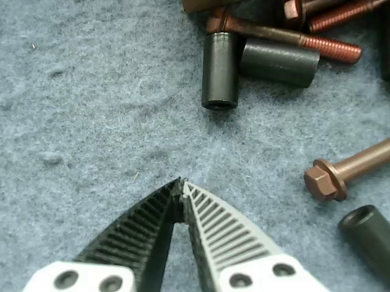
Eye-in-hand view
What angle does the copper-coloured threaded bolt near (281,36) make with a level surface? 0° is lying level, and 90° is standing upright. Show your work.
Ends: right (361,55); left (208,18)
Axis, left to right (right, down, forward): (0.96, 0.27, -0.09)
Up: (-0.14, -0.13, -0.98)
Result: 5°.
